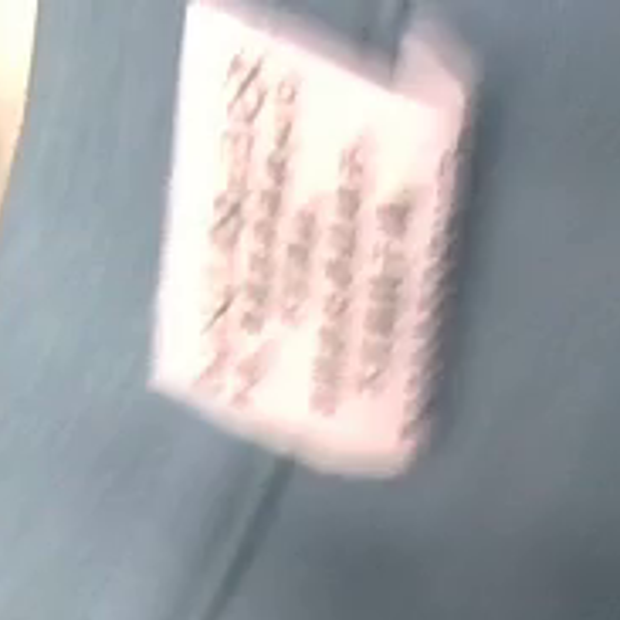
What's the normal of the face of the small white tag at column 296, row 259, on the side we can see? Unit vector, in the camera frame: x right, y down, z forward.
(-0.26, 0.32, -0.91)
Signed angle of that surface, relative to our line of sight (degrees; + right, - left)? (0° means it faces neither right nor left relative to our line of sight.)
-16
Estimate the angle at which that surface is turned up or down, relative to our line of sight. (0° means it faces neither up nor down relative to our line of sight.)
17° down
